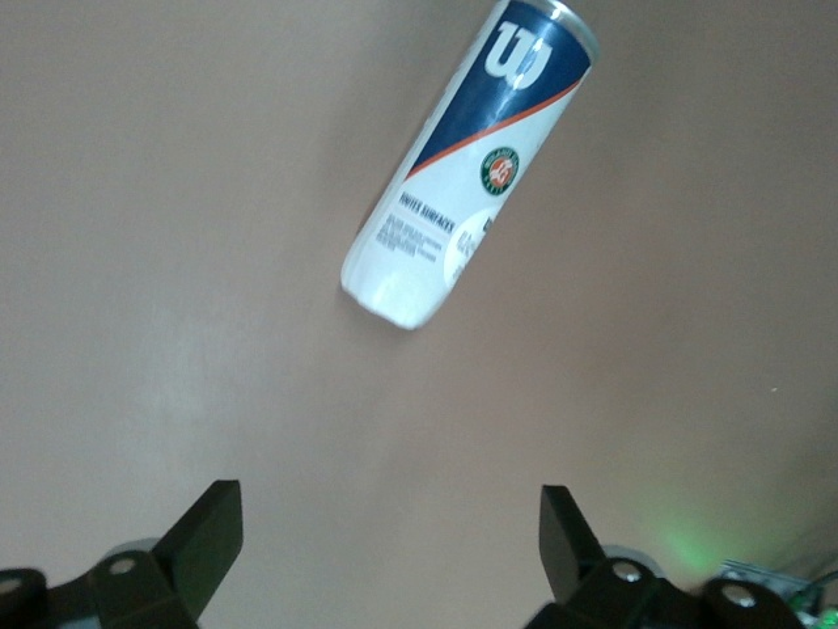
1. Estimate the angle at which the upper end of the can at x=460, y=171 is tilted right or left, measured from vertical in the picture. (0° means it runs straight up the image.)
Right by 32 degrees.
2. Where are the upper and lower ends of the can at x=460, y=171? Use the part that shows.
x=563, y=3 and x=373, y=313
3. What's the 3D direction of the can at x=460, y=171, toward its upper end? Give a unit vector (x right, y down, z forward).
[0.53, -0.83, -0.18]
